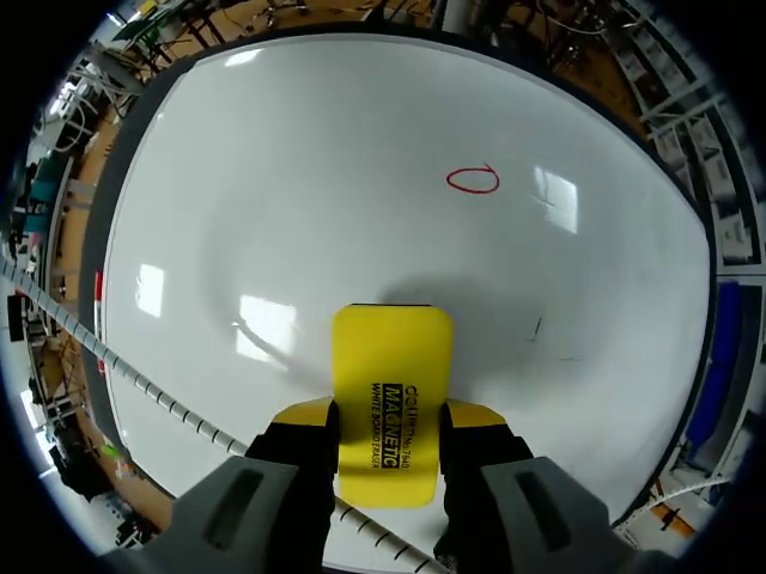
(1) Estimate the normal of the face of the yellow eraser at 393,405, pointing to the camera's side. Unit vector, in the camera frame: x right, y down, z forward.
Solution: x=0.00, y=-0.07, z=-1.00
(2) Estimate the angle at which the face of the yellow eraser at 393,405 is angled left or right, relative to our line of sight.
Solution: 3 degrees right
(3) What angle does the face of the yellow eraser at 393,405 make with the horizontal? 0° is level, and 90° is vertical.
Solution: 4 degrees
